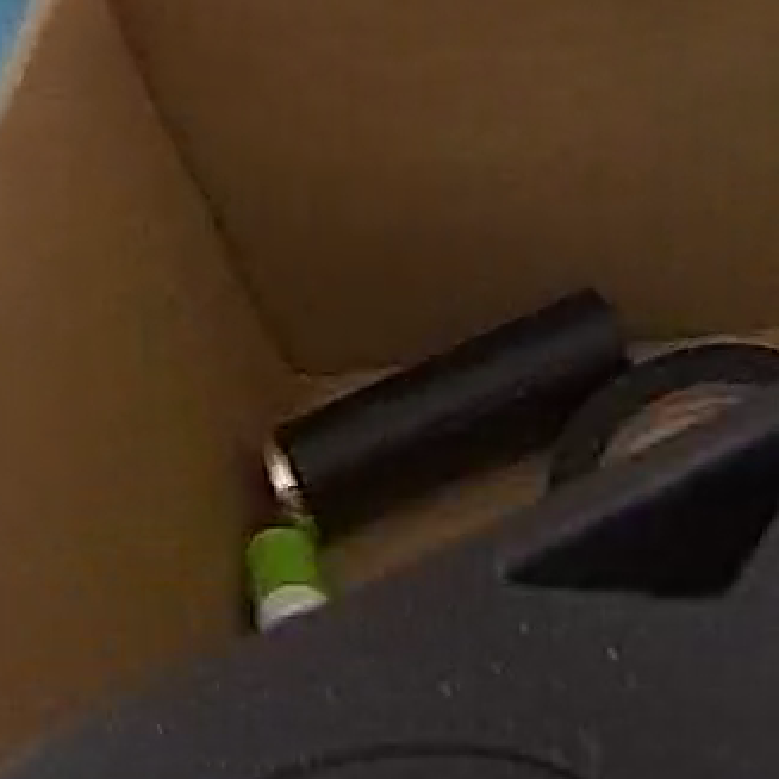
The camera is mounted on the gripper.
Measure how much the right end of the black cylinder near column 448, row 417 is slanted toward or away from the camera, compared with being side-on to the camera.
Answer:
2° toward the camera
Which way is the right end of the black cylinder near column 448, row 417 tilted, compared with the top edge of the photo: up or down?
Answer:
up
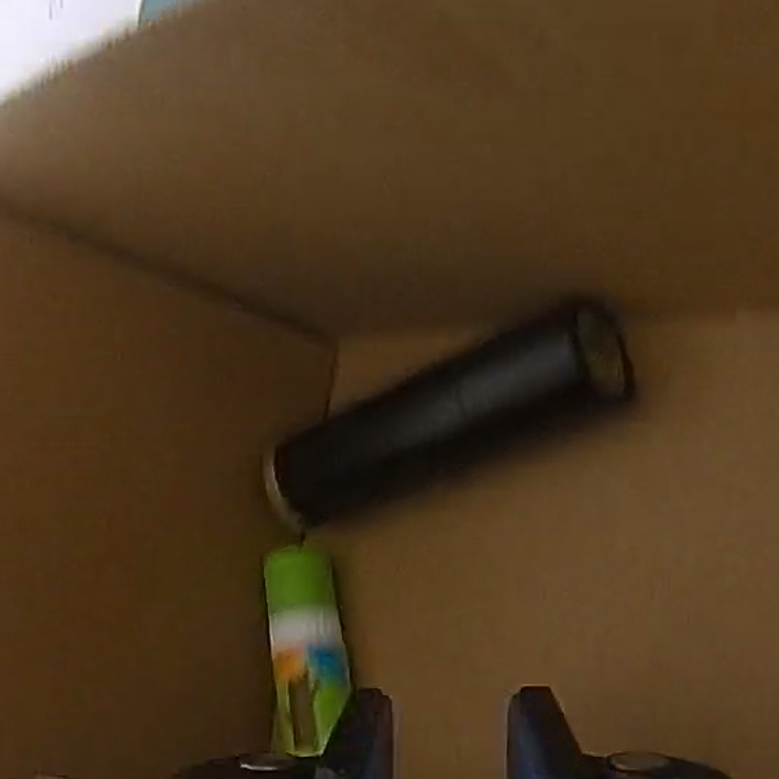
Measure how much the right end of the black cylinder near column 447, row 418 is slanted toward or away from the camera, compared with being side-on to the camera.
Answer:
33° toward the camera
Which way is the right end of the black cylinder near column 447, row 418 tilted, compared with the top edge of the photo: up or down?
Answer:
up
